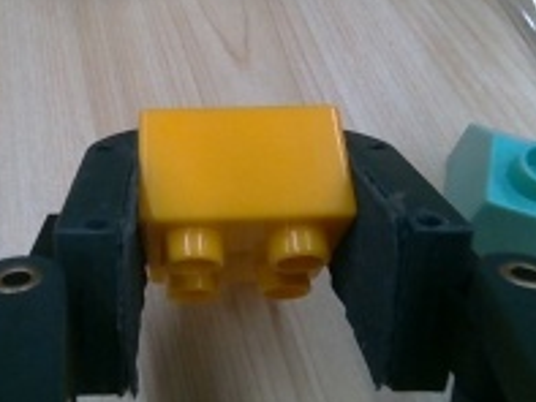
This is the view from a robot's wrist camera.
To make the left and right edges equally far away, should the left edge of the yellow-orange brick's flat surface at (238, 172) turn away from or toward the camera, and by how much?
turn it away from the camera by 3°
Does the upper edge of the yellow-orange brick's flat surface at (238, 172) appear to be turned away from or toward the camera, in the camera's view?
away from the camera
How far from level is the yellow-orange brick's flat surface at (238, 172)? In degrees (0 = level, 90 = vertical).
5°
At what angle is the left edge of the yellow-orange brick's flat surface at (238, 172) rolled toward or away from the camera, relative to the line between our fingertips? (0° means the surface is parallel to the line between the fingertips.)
away from the camera by 2°
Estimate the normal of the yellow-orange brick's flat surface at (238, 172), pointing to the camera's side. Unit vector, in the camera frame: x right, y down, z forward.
(0.09, -0.42, -0.90)
